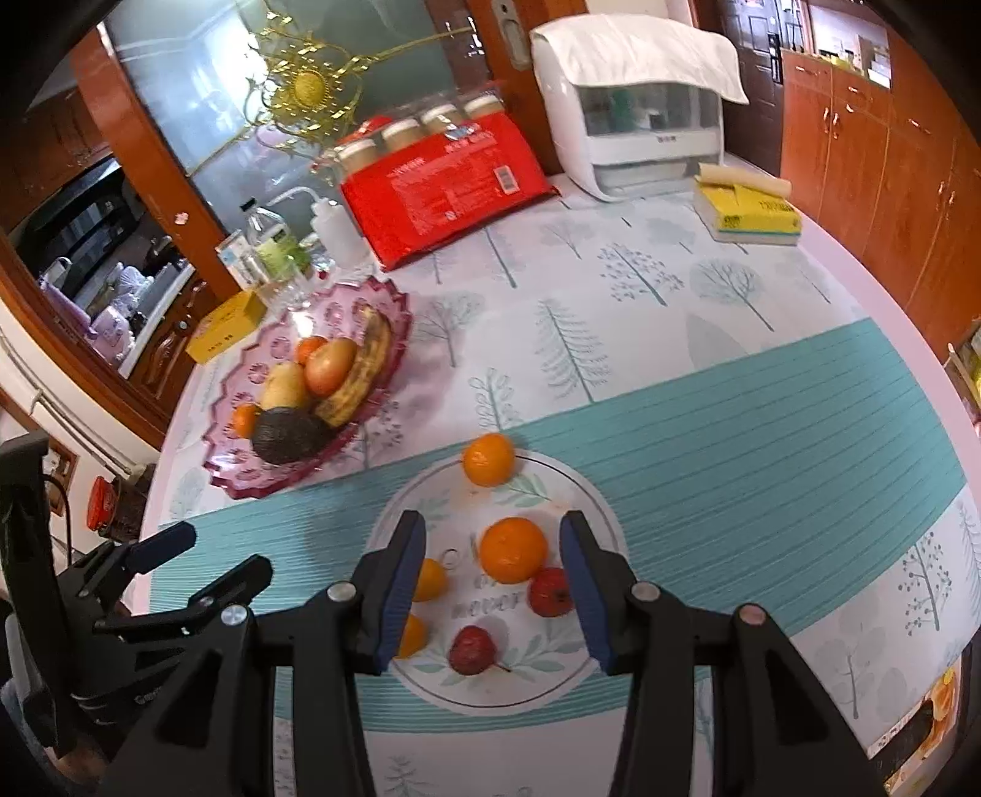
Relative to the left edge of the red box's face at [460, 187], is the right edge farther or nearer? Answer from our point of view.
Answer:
farther
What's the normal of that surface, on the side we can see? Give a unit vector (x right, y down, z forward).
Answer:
x=0.30, y=0.41, z=-0.86
